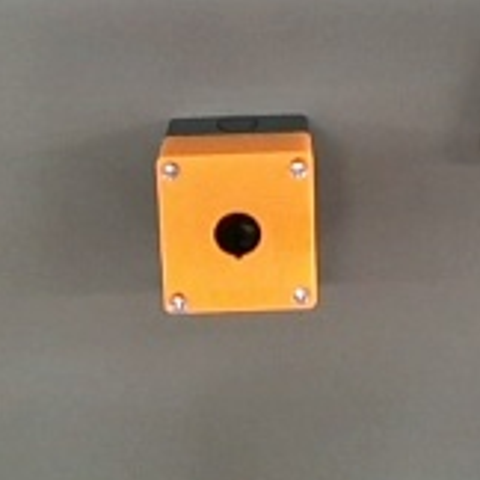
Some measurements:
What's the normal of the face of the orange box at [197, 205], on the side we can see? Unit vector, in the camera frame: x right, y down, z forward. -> (-0.04, 0.36, -0.93)
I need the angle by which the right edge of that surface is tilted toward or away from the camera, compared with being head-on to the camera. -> 4° toward.
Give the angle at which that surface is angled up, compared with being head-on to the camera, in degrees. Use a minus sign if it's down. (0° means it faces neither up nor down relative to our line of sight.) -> -20
